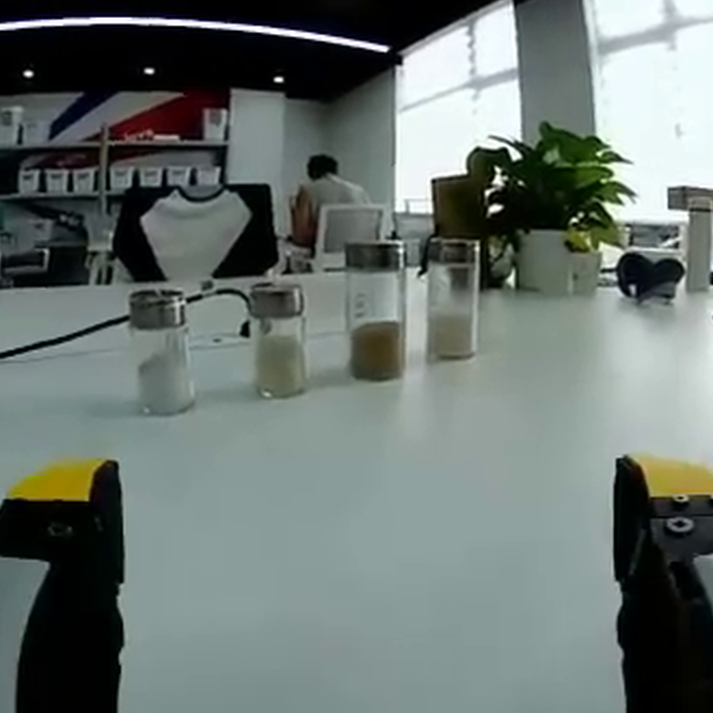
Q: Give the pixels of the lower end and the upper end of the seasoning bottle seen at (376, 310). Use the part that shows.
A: (379, 379) and (372, 242)
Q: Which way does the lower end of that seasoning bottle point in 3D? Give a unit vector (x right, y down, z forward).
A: x=0.06, y=0.96, z=0.28
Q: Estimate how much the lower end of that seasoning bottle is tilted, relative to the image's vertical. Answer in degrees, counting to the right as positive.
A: 3
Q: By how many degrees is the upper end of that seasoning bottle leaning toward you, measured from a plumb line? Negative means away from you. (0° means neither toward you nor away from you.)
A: 0
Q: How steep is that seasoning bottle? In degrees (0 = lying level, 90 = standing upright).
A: 87 degrees
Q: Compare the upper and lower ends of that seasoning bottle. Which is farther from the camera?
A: the lower end
